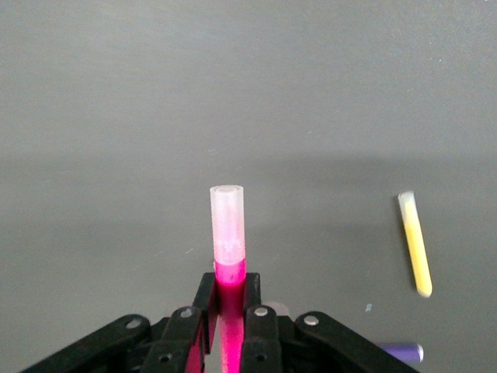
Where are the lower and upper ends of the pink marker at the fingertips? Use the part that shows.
(x=232, y=372) and (x=226, y=185)
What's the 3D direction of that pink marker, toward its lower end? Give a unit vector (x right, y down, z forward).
x=0.02, y=0.98, z=0.18
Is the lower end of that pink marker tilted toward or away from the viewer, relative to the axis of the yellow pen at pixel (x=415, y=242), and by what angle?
Toward by 1 degree
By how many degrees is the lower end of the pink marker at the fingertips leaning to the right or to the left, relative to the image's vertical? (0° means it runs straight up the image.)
Right by 2 degrees
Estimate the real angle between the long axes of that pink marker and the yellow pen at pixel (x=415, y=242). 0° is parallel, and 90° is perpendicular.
19 degrees
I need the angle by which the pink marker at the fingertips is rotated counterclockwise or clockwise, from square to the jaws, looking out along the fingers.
0 degrees
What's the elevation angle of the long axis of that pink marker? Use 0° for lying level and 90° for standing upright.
8 degrees
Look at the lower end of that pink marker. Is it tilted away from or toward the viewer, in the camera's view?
Away
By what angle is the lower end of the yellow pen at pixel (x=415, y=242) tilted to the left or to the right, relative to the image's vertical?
Right by 11 degrees
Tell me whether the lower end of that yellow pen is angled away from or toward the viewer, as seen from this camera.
Away
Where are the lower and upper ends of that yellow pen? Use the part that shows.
(x=426, y=297) and (x=405, y=191)
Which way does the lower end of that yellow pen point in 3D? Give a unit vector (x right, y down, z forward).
x=0.33, y=0.91, z=0.25
